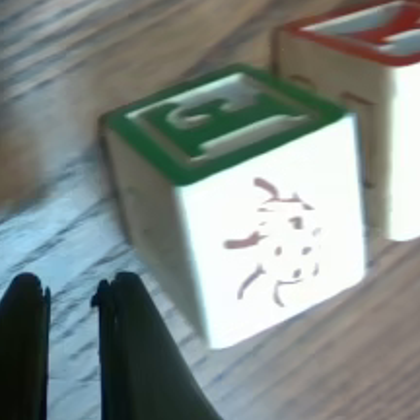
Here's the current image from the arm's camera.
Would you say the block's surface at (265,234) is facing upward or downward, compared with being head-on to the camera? down
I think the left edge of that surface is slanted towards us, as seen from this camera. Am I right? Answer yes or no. yes
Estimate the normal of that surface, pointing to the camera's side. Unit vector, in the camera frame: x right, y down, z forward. (0.48, 0.44, -0.76)
